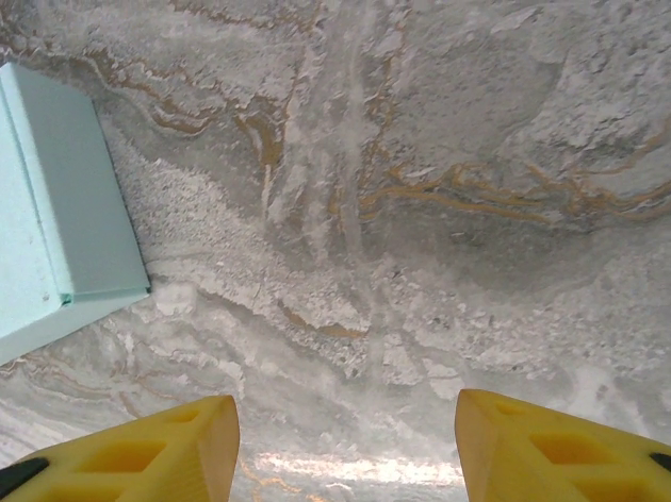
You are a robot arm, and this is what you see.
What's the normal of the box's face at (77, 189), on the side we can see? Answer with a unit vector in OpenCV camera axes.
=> (0.90, -0.34, -0.27)
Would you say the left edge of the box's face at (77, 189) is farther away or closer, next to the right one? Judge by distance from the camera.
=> Closer.
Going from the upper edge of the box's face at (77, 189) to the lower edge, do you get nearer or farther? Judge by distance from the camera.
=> Nearer.
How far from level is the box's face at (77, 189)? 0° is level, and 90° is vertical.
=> 85 deg.
